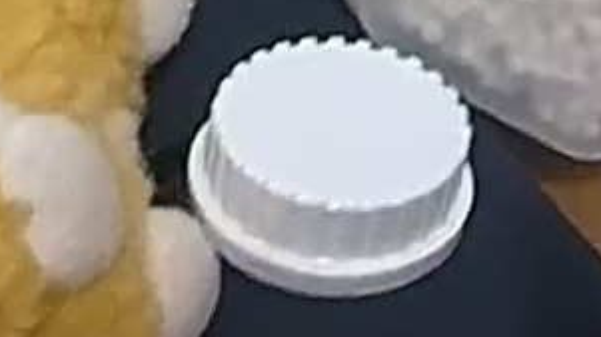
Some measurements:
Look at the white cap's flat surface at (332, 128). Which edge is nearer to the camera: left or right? the left edge
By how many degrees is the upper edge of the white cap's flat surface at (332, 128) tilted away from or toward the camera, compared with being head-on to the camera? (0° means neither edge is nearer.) 45° away from the camera
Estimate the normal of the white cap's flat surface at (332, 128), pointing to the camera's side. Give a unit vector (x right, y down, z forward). (0.10, -0.68, -0.73)
